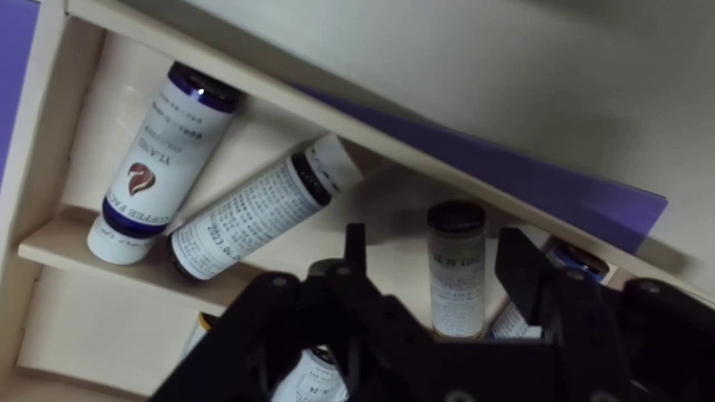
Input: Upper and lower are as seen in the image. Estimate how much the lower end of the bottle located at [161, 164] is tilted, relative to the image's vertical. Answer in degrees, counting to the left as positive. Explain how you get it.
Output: Ends: lower [108, 261]; upper [211, 74]
Result: 29
